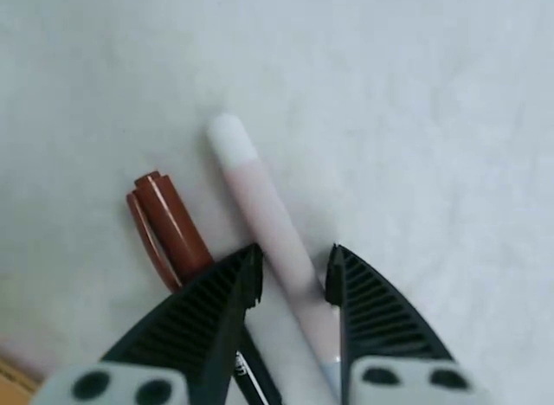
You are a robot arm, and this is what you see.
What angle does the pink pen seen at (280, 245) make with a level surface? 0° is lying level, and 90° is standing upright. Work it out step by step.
Ends: upper (218, 115); lower (348, 388)
Axis, lower to upper (right, down, forward): [-0.42, -0.89, -0.17]
Up: [0.04, 0.13, -0.99]
Result: 2°
